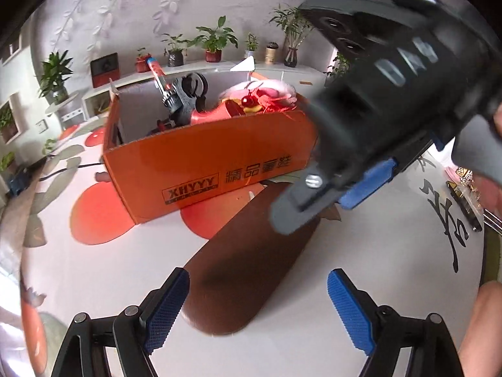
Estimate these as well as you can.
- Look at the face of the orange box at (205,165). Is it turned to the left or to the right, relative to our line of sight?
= right
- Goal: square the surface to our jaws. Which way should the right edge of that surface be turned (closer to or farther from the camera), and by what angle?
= turn it 29 degrees closer to the camera
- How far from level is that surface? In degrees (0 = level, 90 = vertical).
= 88 degrees
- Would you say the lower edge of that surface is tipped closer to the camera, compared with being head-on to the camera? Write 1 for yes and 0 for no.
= 0
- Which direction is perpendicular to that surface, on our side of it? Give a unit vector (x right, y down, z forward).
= x=0.48, y=0.64, z=-0.60
